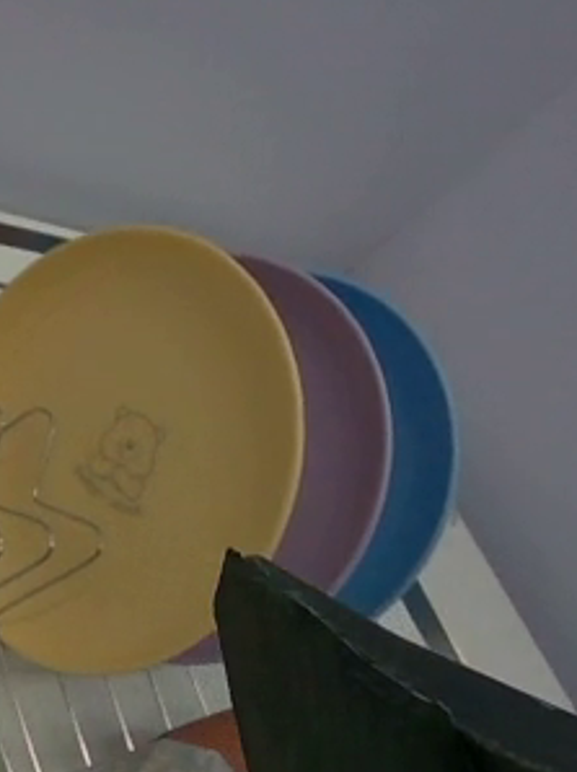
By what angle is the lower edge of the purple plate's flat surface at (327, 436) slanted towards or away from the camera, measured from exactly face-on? 12° towards the camera
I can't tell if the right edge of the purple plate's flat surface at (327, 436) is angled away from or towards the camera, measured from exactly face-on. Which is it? towards the camera
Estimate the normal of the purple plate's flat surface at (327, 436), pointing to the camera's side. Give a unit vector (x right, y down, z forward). (-0.35, -0.23, -0.91)
